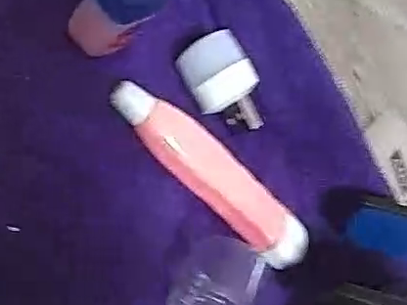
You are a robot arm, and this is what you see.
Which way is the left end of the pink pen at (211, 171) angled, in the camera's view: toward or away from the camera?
Toward.
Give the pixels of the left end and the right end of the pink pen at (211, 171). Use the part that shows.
(115, 87) and (301, 259)
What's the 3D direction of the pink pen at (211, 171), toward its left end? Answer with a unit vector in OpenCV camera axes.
x=-0.72, y=-0.61, z=-0.32
